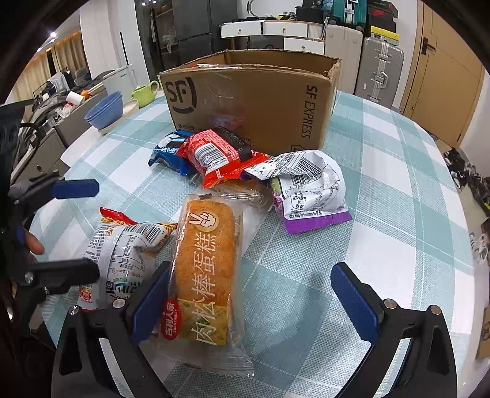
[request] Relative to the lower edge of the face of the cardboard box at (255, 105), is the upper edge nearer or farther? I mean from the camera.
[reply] Nearer
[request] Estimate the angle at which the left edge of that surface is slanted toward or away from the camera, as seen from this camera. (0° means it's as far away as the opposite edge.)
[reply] Away by 30°
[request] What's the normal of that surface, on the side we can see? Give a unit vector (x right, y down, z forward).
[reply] [-0.50, 0.69, -0.53]
